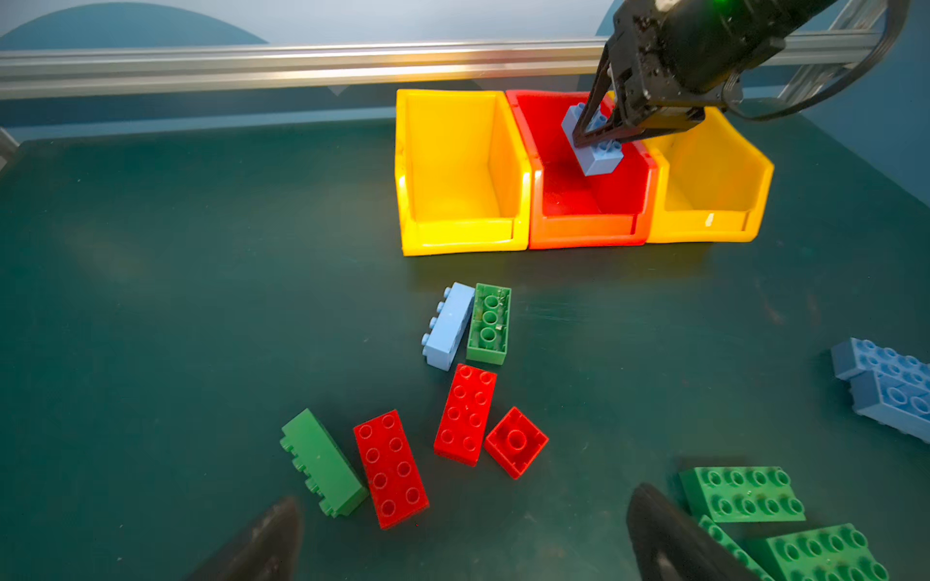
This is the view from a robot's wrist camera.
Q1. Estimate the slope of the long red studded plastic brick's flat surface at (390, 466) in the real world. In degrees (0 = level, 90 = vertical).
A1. 1 deg

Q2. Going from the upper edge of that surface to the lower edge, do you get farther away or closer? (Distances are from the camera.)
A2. Closer

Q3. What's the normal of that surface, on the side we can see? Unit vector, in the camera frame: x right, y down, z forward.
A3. [0.06, -0.60, -0.80]

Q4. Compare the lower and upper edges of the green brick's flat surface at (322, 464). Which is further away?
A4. The upper edge

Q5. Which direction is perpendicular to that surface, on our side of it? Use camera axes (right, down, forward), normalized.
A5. [0.06, -0.59, -0.80]

